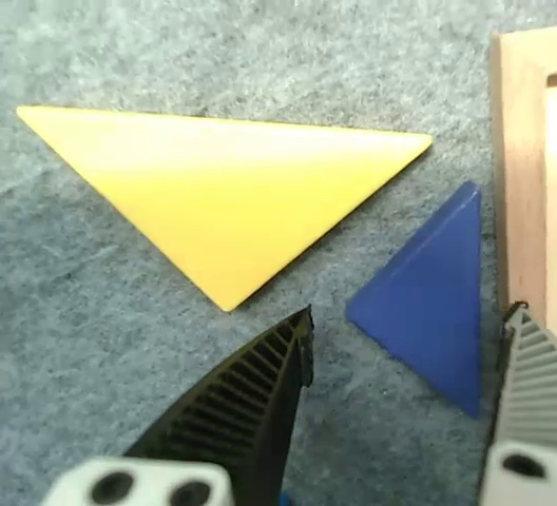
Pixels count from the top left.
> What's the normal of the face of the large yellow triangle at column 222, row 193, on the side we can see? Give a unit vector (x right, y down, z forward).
[-0.13, 0.35, -0.93]
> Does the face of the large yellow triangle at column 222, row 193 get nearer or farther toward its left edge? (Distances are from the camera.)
farther
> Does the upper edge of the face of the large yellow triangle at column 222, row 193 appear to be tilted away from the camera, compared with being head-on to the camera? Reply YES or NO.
NO
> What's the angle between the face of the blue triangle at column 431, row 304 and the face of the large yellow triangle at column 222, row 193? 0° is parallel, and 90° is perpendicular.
3 deg
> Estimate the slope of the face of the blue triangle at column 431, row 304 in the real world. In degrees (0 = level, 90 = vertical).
1 deg
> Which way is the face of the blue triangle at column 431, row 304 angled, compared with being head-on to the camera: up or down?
down
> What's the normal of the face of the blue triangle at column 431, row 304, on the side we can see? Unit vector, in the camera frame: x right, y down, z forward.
[-0.17, 0.33, -0.93]
